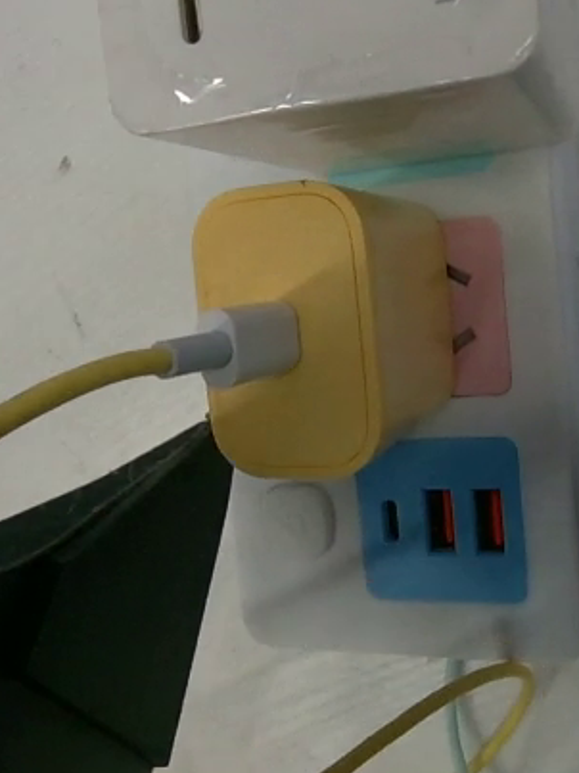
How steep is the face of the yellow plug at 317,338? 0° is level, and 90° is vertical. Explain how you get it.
Normal (right, down, forward): x=-0.43, y=0.15, z=-0.89
Up: x=-0.44, y=0.18, z=-0.88
Result: 2 degrees
